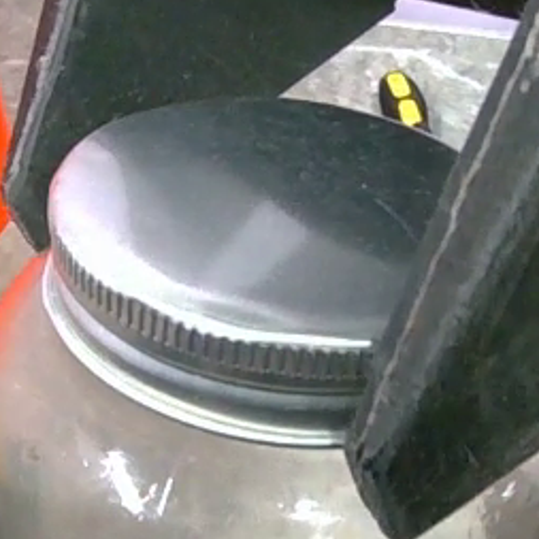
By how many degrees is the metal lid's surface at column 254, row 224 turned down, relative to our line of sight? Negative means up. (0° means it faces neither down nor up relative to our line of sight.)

-58

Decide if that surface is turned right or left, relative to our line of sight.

Right

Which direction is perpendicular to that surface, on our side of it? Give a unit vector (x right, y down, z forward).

[0.09, -0.82, -0.56]

